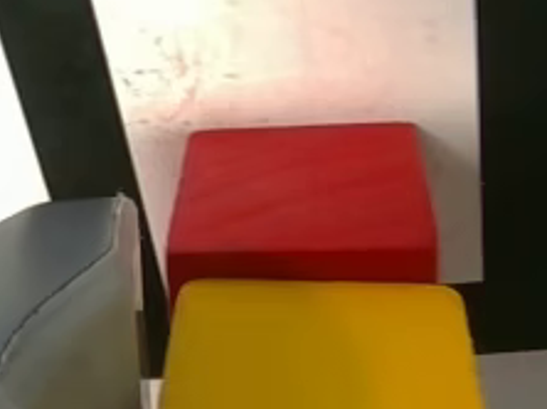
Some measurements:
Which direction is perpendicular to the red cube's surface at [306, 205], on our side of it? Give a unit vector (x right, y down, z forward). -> (-0.05, -0.85, -0.53)
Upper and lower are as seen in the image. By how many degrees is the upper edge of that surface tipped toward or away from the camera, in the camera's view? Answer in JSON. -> {"direction": "away", "degrees": 58}
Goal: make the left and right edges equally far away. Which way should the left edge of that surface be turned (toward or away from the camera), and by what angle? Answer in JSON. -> {"turn": "toward", "degrees": 3}
